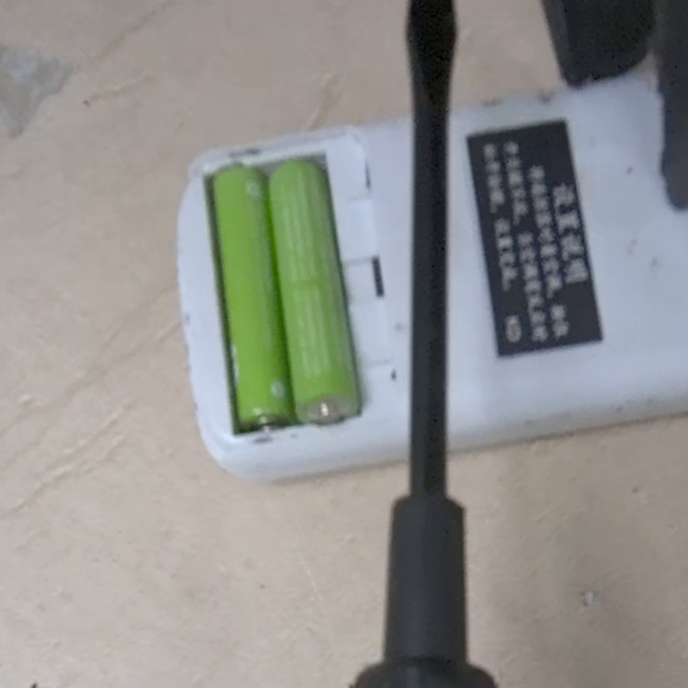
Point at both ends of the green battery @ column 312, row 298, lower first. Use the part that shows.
column 330, row 422 and column 292, row 159
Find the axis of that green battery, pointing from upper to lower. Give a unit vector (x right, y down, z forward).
x=0.13, y=0.89, z=-0.43
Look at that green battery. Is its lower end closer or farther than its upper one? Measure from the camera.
Closer.
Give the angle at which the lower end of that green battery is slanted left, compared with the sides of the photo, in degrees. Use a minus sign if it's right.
-8
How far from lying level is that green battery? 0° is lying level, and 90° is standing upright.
0°.
